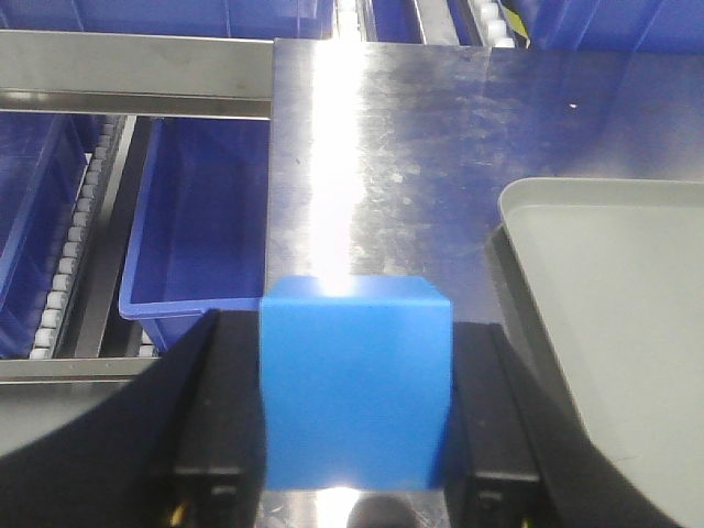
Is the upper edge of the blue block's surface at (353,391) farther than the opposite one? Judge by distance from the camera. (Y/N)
N
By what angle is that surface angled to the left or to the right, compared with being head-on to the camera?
3° to the right
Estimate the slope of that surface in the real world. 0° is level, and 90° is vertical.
53°
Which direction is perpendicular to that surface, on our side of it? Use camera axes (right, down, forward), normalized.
x=0.04, y=0.18, z=-0.98
